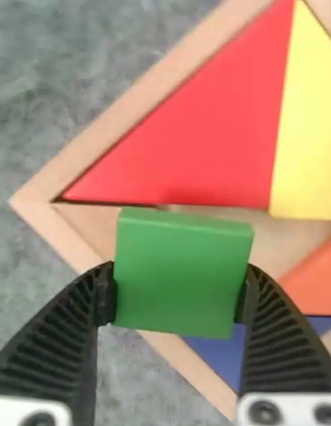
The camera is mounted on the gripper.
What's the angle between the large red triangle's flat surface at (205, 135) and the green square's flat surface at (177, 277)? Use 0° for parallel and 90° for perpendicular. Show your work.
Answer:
Normal (right, down, forward): x=0.01, y=0.23, z=-0.97
Other normal: x=-0.04, y=0.32, z=-0.95
Result: 6 degrees
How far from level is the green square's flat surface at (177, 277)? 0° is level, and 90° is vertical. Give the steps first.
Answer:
Normal (right, down, forward): x=-0.04, y=0.32, z=-0.95
Up: x=0.01, y=0.24, z=-0.97
Result: 6 degrees
